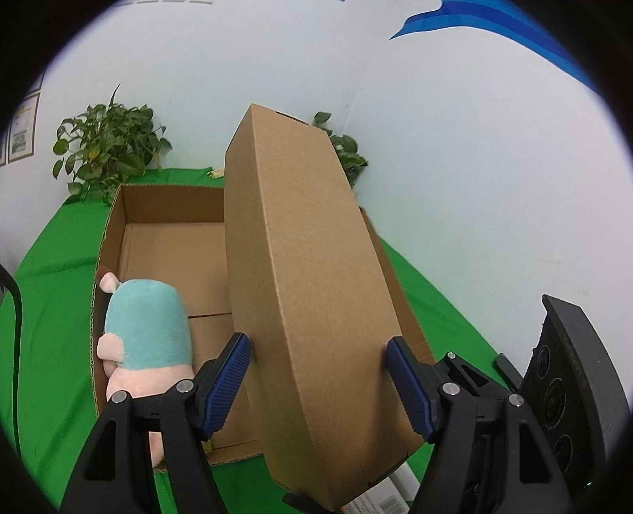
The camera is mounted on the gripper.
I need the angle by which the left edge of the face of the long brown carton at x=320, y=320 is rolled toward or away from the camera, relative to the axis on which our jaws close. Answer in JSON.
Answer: {"direction": "toward", "degrees": 29}
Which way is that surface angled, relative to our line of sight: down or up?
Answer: up
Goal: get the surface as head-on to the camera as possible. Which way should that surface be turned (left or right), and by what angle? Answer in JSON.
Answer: {"turn": "left", "degrees": 32}
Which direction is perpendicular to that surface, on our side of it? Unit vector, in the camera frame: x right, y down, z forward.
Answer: [0.49, -0.48, -0.73]
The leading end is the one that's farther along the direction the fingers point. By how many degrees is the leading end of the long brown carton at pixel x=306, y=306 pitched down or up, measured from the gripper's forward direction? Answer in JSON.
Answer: {"direction": "up", "degrees": 53}
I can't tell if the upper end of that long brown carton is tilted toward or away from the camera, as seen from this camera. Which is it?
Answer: away
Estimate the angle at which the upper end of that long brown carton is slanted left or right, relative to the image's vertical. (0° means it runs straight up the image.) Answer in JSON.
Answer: {"direction": "left", "degrees": 12}
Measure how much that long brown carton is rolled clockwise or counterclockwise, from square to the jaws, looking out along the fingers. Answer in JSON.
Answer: {"direction": "counterclockwise", "degrees": 16}
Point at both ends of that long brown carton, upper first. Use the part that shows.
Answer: x=267, y=101 and x=355, y=505
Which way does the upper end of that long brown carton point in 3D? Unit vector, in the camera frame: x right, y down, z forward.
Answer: [-0.22, -0.88, 0.43]
